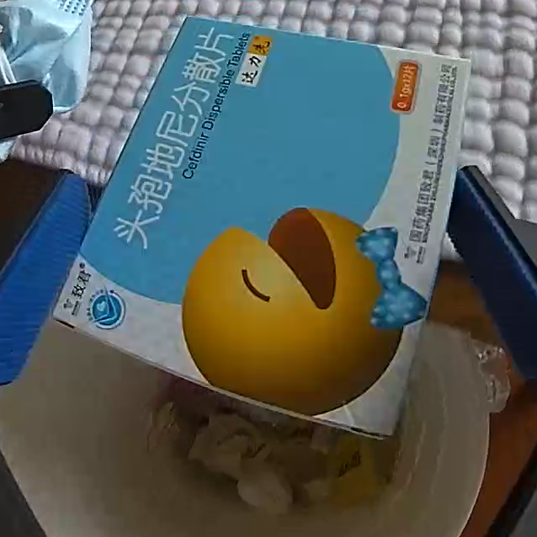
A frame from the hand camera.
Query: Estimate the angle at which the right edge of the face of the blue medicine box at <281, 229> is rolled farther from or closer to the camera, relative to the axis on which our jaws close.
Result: closer by 9 degrees
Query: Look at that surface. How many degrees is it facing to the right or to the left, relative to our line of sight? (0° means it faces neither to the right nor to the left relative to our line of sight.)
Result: left by 8 degrees
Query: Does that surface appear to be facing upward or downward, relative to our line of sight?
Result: up
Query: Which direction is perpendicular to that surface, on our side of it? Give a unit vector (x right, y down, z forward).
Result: [-0.15, -0.21, -0.97]
